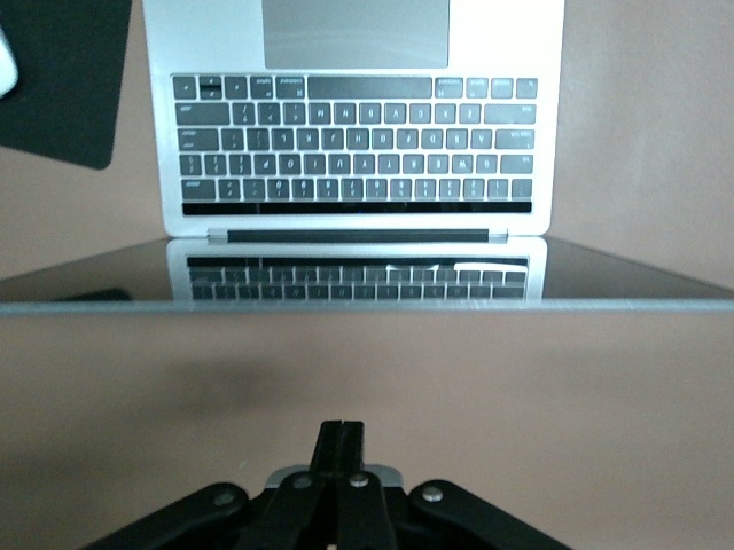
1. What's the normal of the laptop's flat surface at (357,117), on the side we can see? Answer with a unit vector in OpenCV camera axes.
x=0.02, y=0.17, z=-0.98
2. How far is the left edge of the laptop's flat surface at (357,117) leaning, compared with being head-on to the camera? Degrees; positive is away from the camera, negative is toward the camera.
0
